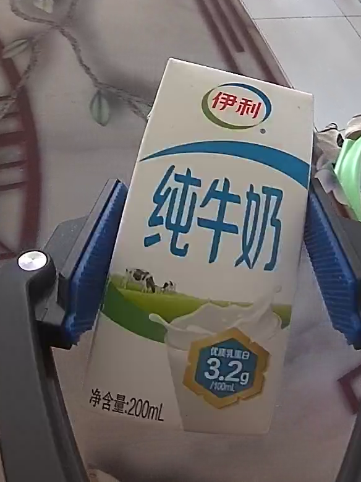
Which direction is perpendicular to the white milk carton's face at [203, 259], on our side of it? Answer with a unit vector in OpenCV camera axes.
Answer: [0.06, -0.14, -0.99]
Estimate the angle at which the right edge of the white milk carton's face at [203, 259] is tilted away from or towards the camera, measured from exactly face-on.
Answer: away by 7°
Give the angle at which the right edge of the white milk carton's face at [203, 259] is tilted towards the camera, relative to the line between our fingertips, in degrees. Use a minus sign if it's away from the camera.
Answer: -7
